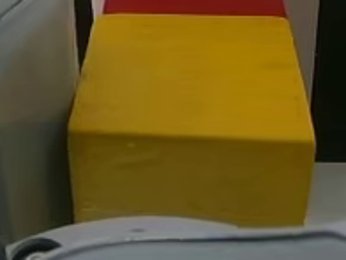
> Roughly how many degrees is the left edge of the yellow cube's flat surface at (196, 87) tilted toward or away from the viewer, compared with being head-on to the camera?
toward by 3 degrees
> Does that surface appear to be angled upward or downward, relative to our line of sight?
up
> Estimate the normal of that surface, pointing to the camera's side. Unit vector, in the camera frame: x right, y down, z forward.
[0.02, -0.74, -0.67]
